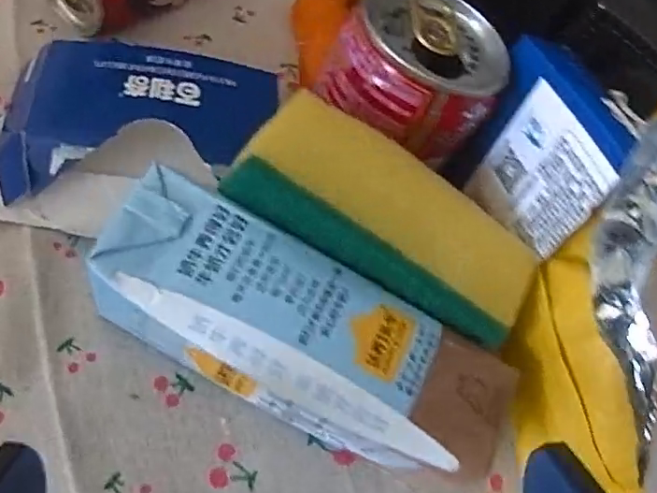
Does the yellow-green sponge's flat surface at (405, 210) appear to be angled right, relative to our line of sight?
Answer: yes
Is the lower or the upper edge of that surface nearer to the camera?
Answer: lower
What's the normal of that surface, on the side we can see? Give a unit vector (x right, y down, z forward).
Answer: x=0.38, y=-0.10, z=-0.92
